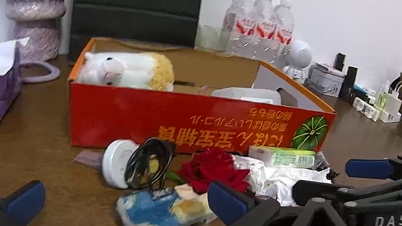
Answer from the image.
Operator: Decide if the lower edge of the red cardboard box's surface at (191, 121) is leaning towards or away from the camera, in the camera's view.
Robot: Away from the camera.
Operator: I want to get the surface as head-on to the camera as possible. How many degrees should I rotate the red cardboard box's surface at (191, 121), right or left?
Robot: Turn it 15° left.
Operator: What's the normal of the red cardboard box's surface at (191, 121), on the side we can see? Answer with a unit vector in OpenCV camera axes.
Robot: x=0.26, y=0.49, z=-0.83
